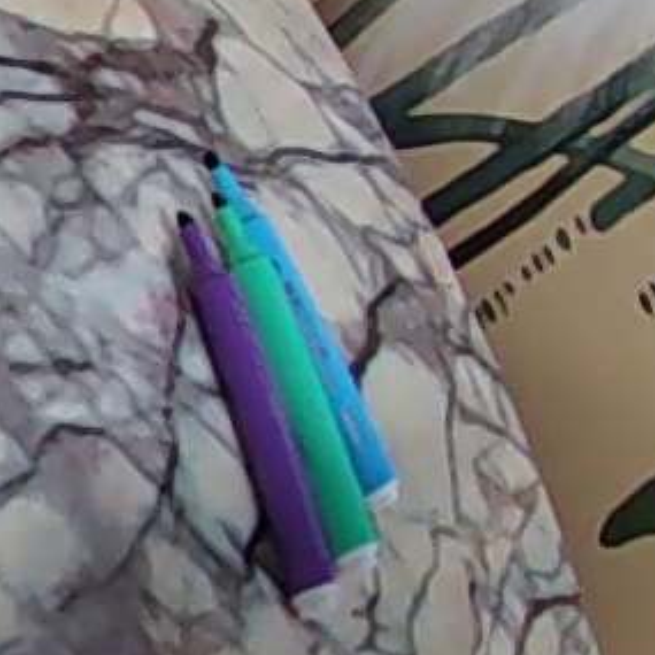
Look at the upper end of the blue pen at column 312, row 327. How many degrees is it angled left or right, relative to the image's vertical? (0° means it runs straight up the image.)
Left by 26°
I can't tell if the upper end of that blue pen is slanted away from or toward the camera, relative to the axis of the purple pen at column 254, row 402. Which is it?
Toward
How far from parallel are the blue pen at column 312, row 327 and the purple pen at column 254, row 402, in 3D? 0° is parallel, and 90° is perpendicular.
17°
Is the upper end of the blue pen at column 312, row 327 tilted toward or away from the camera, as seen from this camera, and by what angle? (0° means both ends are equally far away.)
Away by 4°
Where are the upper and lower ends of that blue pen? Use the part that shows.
column 222, row 157 and column 390, row 501
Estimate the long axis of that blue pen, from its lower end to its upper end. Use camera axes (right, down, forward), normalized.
[-0.47, -0.88, 0.06]
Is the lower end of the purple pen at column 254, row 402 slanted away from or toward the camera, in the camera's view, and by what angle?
Toward by 18°
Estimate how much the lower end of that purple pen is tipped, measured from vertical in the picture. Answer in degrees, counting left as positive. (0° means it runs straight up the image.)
-19
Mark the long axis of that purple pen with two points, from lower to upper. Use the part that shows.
column 313, row 592 and column 182, row 214
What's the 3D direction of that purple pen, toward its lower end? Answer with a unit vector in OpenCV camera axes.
[0.36, 0.87, -0.33]
